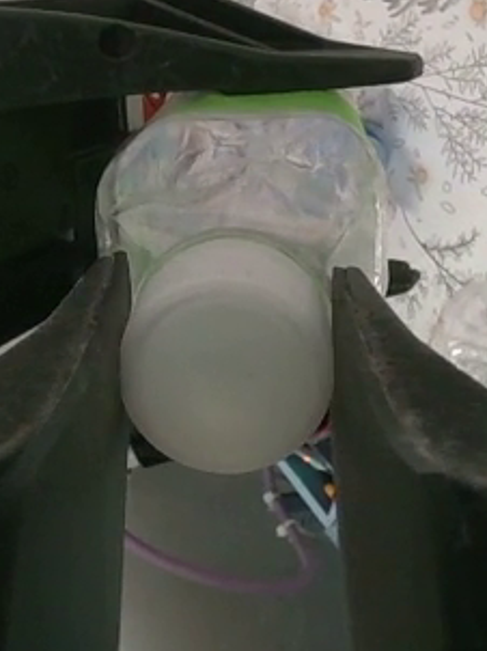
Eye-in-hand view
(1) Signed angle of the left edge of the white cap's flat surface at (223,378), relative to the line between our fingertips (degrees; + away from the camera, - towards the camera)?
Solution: -4
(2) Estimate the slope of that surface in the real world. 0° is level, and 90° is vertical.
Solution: 65 deg
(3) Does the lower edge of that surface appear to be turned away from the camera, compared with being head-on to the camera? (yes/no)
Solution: yes
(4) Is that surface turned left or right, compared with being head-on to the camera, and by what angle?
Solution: right by 2 deg
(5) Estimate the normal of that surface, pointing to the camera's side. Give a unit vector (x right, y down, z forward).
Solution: (0.06, 0.33, -0.94)
